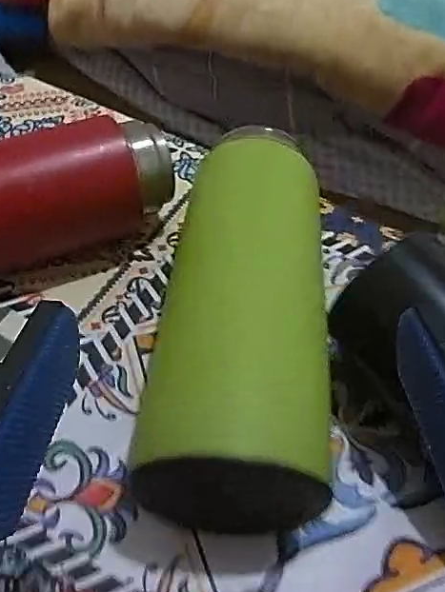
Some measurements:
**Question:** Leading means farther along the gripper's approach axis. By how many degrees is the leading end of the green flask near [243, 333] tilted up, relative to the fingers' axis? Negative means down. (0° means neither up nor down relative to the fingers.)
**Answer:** 22

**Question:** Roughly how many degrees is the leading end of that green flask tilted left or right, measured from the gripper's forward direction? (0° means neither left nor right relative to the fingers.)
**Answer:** right by 5 degrees

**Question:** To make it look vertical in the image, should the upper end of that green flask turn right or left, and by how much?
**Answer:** turn it left by 6 degrees

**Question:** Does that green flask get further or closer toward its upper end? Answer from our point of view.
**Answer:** further

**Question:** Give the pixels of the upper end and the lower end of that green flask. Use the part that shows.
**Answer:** [263, 129] and [221, 534]

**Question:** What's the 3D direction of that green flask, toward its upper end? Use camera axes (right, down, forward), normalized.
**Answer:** (0.11, -0.75, 0.65)

